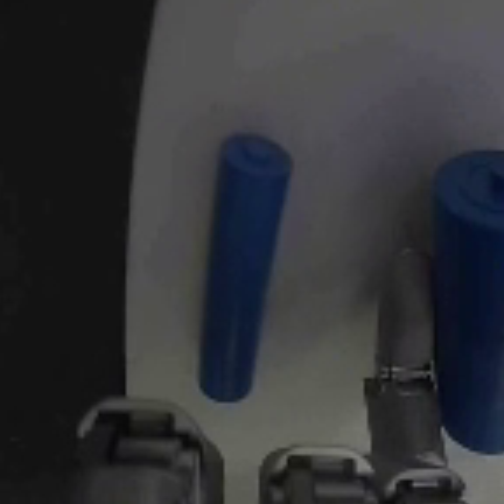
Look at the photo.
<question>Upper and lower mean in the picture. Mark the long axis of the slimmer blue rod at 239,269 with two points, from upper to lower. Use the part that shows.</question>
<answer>262,136 and 224,402</answer>
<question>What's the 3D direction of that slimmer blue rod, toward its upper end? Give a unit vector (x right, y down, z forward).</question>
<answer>x=0.16, y=-0.85, z=-0.51</answer>
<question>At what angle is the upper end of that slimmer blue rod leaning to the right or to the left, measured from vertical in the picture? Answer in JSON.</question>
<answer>{"direction": "right", "degrees": 8}</answer>
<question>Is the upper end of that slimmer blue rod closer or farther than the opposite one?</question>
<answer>closer</answer>
